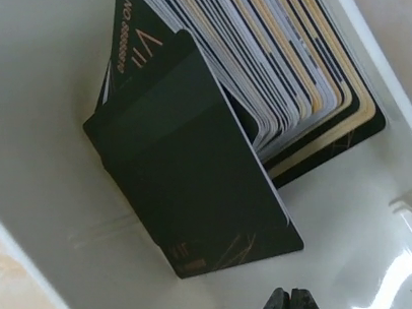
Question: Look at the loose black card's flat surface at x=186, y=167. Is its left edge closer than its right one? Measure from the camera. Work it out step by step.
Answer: Normal (right, down, forward): [-0.71, 0.38, -0.59]
Result: No.

